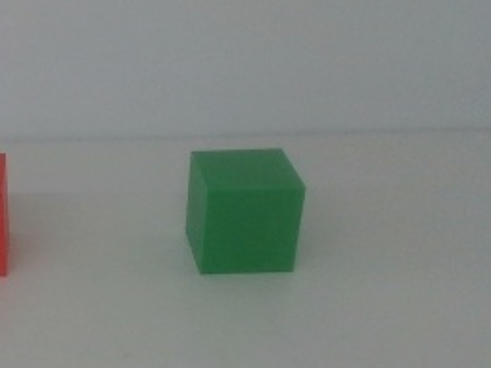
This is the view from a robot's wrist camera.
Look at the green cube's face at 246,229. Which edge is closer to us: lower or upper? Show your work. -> Normal (right, down, forward): (0.21, 0.46, -0.86)
Result: upper
